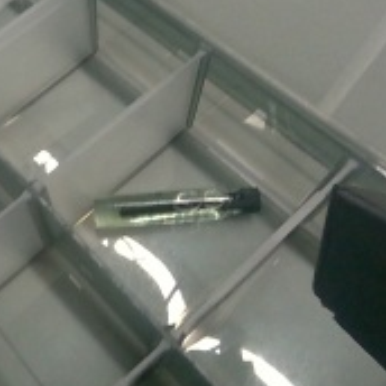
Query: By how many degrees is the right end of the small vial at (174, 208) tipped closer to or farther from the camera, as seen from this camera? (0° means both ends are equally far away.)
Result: farther from the camera by 7°
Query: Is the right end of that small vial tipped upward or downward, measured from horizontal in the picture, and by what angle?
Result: upward by 4°
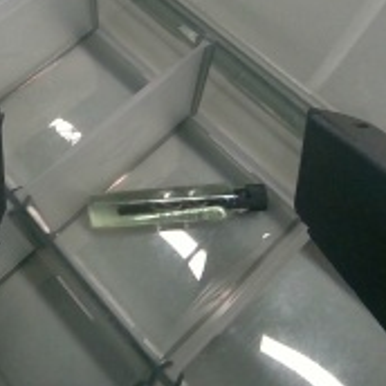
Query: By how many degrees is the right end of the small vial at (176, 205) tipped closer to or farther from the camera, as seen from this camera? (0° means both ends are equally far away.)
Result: farther from the camera by 8°
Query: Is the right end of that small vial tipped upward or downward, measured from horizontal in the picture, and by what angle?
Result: upward by 5°
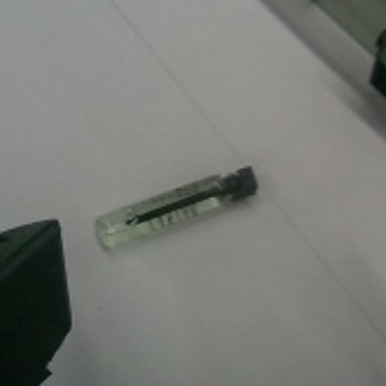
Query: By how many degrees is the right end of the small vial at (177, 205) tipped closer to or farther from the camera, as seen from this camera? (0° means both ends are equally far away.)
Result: closer to the camera by 7°
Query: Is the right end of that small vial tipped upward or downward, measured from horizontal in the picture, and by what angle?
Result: upward by 19°
